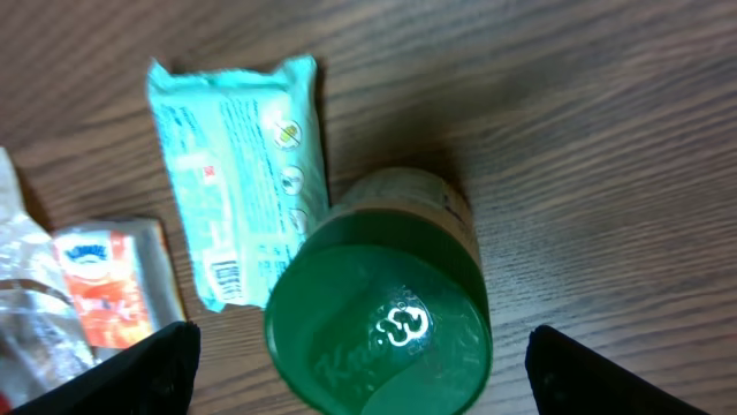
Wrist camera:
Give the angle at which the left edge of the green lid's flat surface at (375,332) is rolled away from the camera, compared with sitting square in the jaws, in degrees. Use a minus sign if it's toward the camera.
13

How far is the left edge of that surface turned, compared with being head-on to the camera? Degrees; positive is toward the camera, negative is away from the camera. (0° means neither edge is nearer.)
-15

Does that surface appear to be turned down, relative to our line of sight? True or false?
true

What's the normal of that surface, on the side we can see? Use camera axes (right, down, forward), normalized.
x=-0.23, y=0.28, z=-0.93

